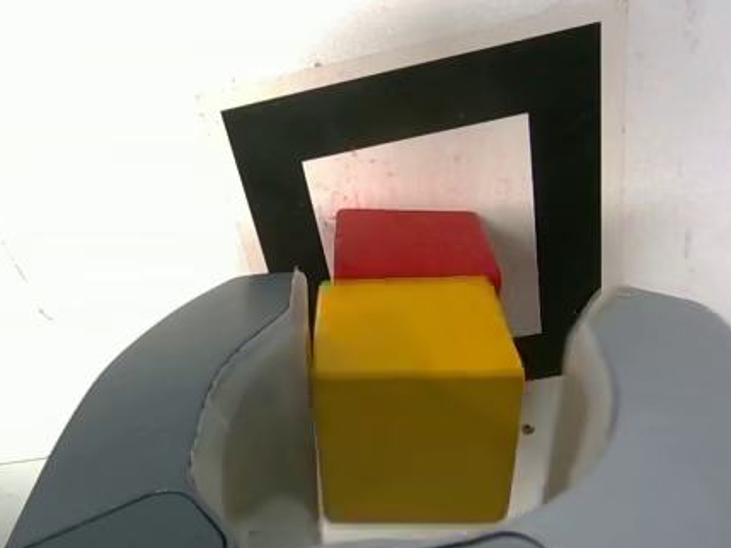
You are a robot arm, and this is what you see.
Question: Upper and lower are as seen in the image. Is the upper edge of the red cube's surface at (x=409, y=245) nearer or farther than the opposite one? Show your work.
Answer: Normal (right, down, forward): (0.03, -0.88, -0.47)
Result: farther

